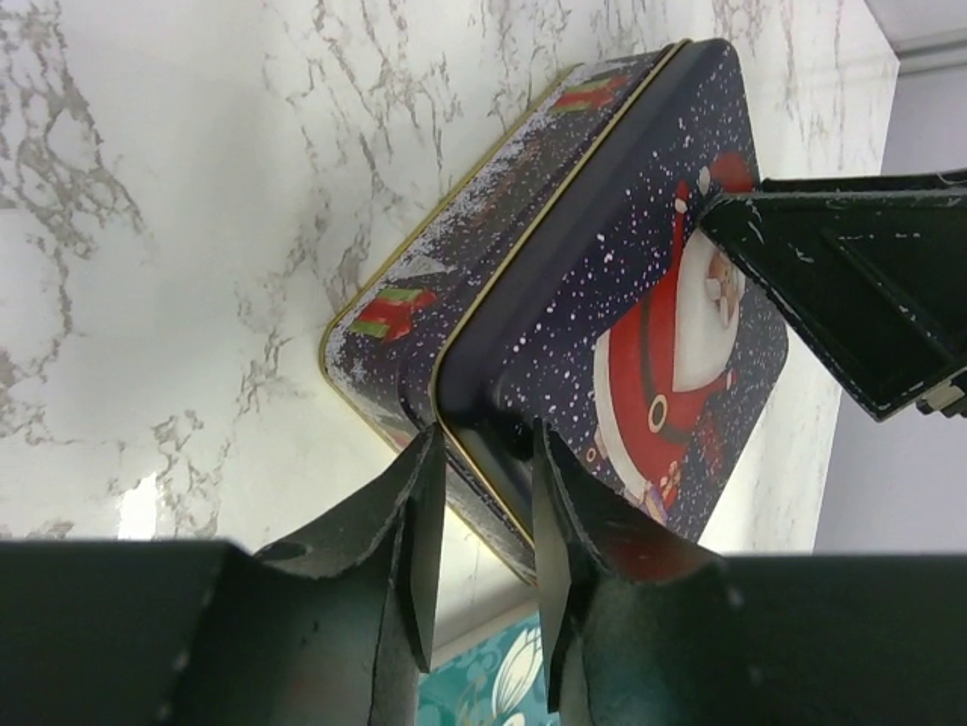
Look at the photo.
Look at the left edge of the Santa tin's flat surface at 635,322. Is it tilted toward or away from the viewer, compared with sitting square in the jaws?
Toward

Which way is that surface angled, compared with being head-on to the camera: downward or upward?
Down

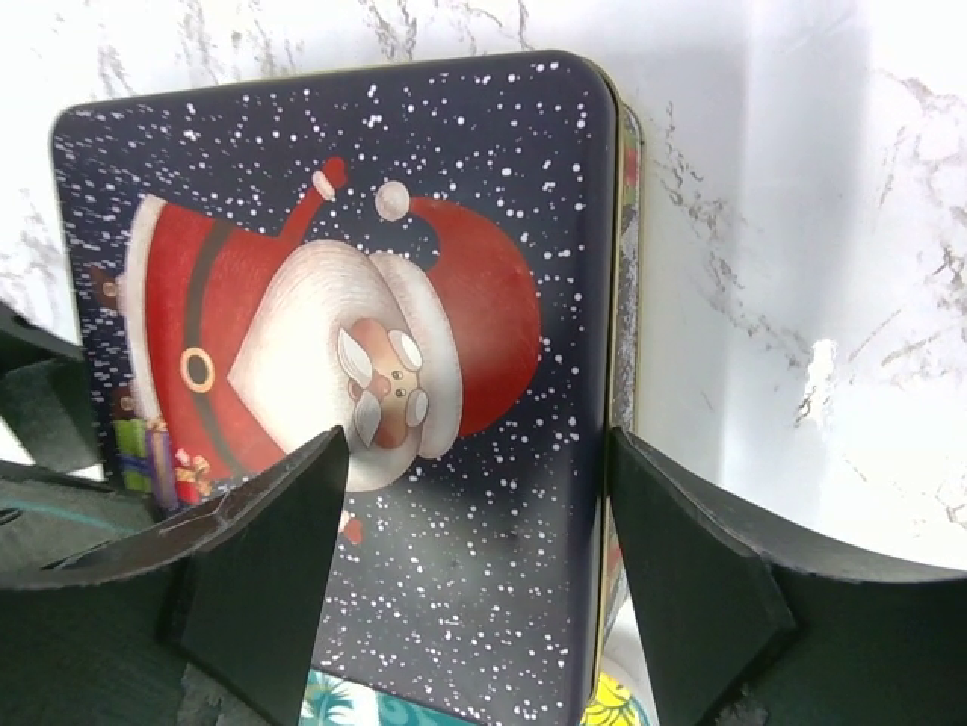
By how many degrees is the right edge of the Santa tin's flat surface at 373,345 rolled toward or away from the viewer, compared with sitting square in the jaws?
Toward by 22°

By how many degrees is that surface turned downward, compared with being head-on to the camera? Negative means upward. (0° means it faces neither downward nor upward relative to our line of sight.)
11

